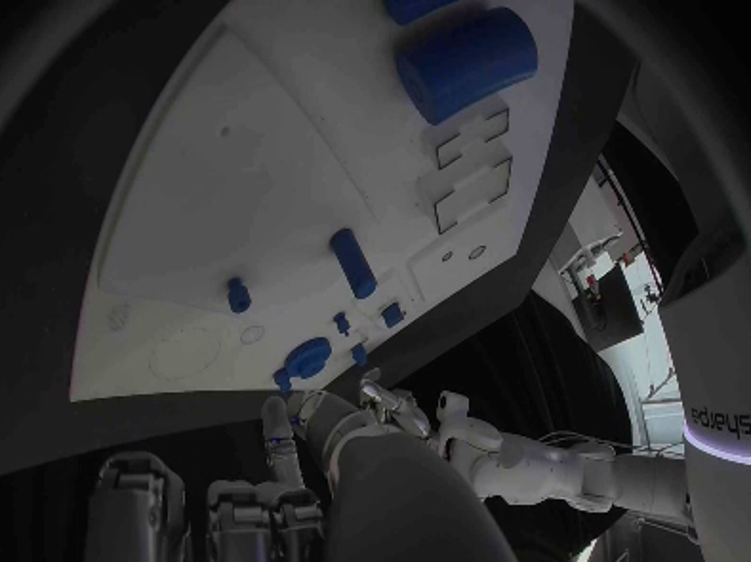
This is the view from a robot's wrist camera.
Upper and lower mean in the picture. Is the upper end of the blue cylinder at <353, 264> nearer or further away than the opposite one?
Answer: further away
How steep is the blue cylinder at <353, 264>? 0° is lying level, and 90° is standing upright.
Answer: 89 deg
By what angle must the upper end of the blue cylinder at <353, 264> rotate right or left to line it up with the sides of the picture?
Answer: turn it right by 26 deg
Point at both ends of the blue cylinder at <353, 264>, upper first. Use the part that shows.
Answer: <337, 233> and <368, 295>
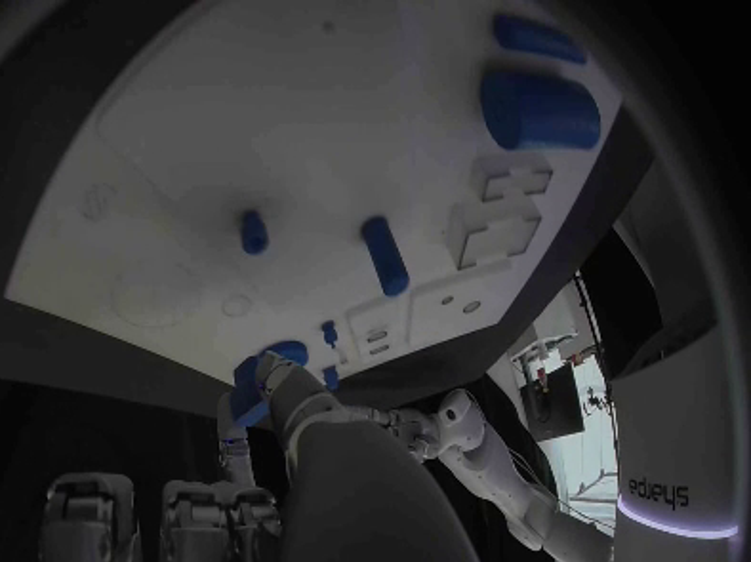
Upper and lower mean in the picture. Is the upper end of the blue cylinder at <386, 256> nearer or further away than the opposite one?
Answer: further away
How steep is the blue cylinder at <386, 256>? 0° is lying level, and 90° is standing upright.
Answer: 87 deg
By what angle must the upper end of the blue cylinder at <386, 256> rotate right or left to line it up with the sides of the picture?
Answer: turn it right by 21 deg
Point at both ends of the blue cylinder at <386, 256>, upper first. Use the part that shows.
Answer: <371, 218> and <399, 294>
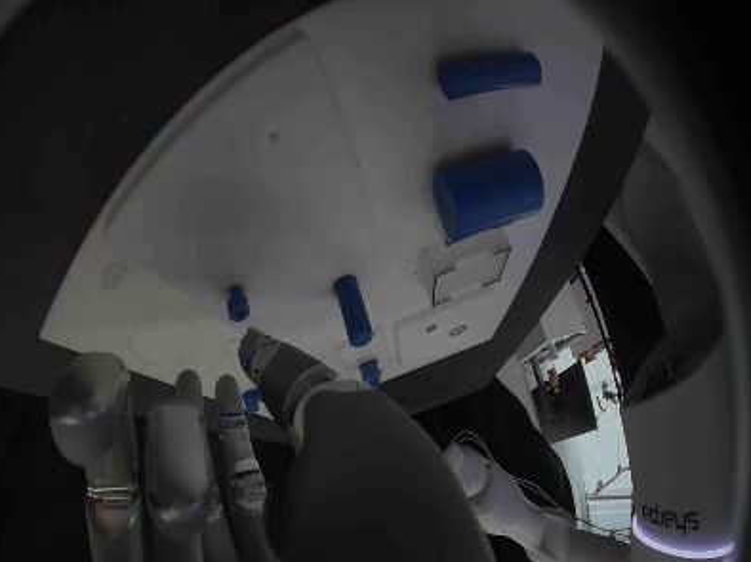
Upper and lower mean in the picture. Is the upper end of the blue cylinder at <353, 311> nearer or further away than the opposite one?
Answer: further away
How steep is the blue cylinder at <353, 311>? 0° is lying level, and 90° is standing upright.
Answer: 88 deg
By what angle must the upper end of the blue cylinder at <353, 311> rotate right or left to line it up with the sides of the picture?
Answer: turn it right by 16 deg
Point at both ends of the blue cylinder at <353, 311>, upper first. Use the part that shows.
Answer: <343, 276> and <363, 345>
